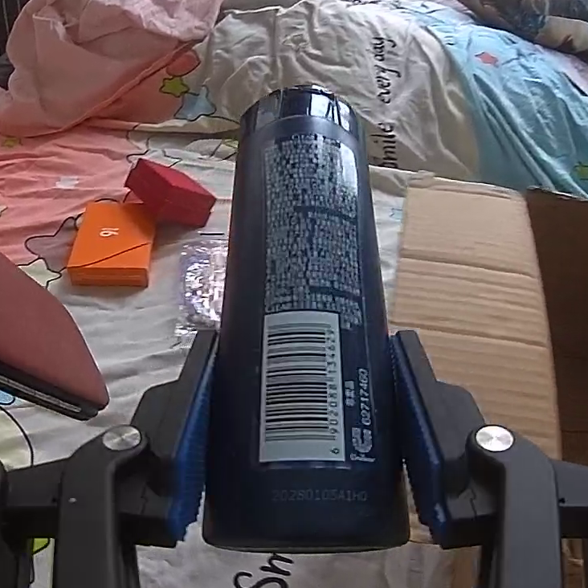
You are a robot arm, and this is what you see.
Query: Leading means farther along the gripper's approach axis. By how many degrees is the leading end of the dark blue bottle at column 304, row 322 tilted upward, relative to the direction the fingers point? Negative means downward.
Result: 35
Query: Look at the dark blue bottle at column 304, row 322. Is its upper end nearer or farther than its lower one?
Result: farther
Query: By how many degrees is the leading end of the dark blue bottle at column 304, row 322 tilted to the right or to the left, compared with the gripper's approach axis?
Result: left by 3 deg
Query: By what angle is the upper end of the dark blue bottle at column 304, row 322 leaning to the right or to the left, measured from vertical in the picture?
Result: left by 2 deg
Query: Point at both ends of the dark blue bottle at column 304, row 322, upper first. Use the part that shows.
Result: column 294, row 86 and column 314, row 555
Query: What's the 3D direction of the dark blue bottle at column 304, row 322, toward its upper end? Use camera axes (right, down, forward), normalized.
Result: (-0.03, -0.85, 0.53)
